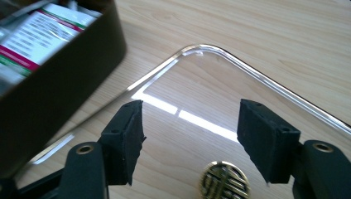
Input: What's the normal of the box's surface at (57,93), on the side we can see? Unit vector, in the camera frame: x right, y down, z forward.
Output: x=0.89, y=0.40, z=-0.22
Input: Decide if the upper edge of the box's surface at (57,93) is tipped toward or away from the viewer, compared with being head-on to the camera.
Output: toward
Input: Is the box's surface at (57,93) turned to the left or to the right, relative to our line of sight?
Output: right
